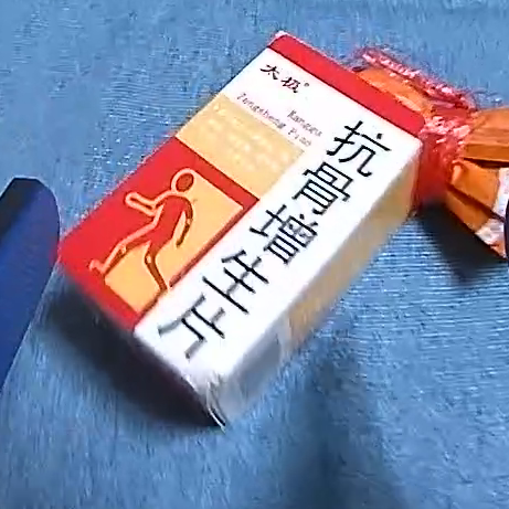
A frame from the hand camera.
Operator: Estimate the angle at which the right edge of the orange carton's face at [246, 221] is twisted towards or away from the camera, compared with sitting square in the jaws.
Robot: 1° towards.
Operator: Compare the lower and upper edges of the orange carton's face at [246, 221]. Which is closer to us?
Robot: Lower.
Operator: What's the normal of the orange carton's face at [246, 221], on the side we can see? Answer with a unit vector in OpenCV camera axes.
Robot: x=-0.03, y=-0.37, z=-0.93
